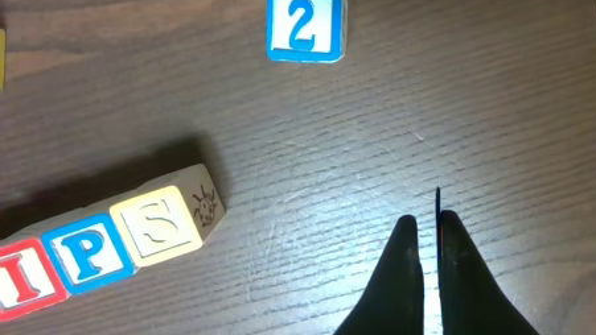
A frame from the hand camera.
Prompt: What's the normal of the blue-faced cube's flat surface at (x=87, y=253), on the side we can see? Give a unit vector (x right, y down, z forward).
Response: [-0.19, 0.29, -0.94]

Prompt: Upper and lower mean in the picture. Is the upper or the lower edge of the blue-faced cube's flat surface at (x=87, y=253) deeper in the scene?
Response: Lower.

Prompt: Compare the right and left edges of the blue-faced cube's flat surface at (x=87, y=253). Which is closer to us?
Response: Right.

